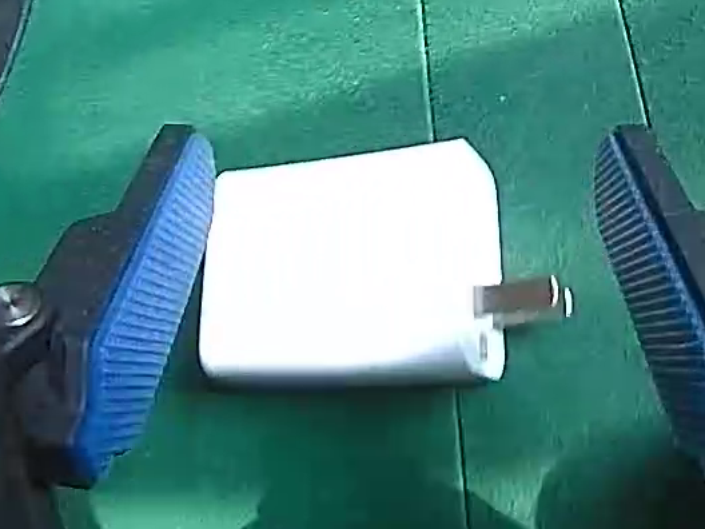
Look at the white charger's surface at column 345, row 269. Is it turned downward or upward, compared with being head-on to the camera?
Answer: Upward
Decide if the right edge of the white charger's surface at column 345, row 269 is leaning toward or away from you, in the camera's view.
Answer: Toward me
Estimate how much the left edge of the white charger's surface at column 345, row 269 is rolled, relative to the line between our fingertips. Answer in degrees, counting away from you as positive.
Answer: 22
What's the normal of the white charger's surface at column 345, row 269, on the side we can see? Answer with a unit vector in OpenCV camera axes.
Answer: (-0.42, -0.21, -0.88)
